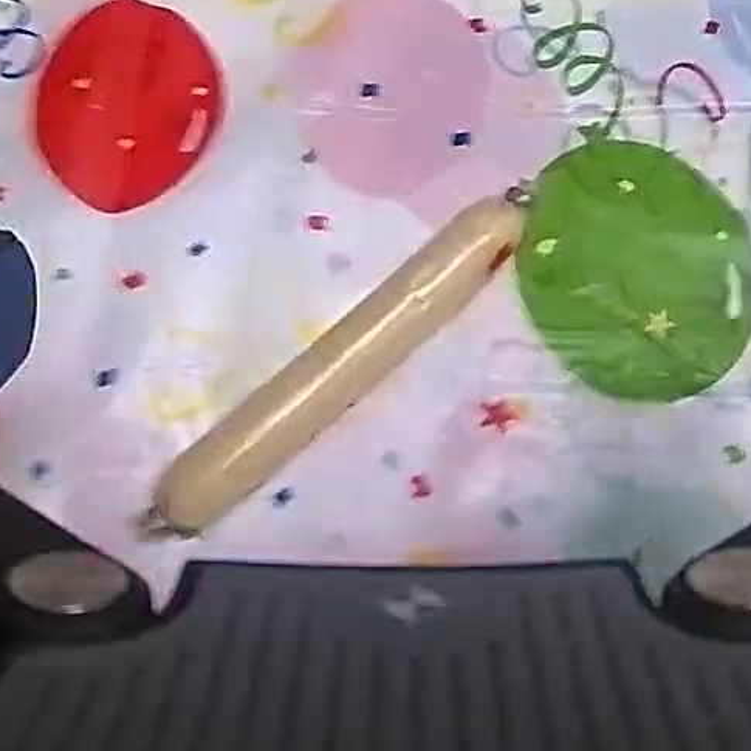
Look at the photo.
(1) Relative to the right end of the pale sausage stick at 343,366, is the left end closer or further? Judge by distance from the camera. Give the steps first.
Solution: Ends: left 145,534; right 537,190
Axis, right to left (right, down, forward): (-0.72, 0.66, -0.18)
Result: closer
